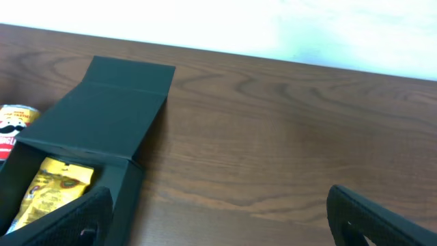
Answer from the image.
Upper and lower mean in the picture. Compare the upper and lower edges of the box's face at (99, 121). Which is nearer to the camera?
the lower edge
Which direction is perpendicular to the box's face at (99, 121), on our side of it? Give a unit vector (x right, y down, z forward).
x=0.09, y=-0.75, z=-0.66
